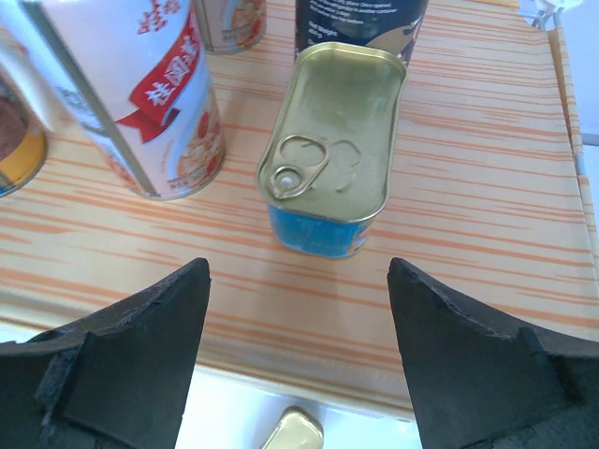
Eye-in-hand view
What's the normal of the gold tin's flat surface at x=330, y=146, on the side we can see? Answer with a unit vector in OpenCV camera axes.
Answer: (-0.02, -0.45, -0.89)
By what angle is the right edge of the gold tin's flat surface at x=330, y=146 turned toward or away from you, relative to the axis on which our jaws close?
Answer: 1 deg toward.
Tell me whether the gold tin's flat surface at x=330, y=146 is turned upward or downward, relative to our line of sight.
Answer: Up.
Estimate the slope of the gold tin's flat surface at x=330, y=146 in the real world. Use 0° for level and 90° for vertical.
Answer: 2 deg.
